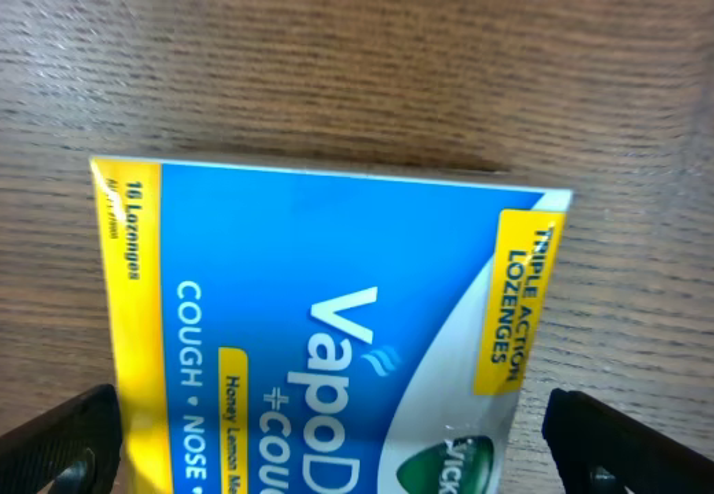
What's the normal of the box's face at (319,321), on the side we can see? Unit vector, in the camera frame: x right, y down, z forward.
(-0.01, 0.27, -0.96)

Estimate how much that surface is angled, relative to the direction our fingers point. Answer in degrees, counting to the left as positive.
1

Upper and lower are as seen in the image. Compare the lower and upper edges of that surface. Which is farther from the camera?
lower

